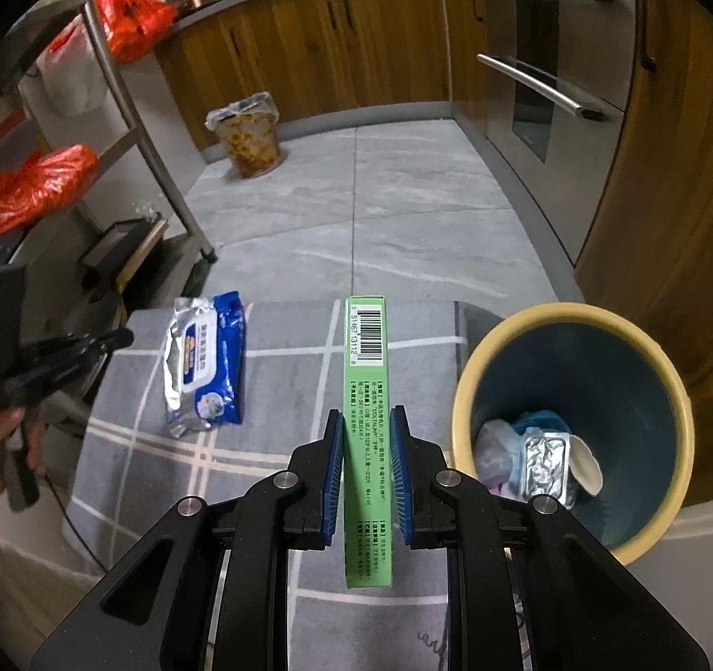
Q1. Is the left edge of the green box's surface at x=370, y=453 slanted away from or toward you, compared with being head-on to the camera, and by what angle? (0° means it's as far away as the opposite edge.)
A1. 3° toward

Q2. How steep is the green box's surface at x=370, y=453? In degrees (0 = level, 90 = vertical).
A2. 13°

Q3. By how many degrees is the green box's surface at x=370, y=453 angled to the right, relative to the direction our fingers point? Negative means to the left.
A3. 3

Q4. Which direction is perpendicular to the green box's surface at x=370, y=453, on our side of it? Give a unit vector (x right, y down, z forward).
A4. x=0.01, y=-0.46, z=-0.89

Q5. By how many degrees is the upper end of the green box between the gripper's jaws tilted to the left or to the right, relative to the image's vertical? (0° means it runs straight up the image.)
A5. 1° left

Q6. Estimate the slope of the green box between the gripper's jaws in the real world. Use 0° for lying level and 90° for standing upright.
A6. 6°

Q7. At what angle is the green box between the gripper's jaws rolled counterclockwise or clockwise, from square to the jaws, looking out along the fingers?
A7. 1° CCW

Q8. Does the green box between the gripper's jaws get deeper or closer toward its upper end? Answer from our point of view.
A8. Deeper

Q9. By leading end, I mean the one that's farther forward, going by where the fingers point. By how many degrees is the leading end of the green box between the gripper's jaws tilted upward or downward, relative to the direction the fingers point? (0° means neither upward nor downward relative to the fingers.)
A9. 50° up

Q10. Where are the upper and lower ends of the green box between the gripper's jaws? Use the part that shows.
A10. x=365, y=296 and x=369, y=587

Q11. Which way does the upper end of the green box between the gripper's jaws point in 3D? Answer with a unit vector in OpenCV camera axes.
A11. x=0.00, y=-0.89, z=0.45

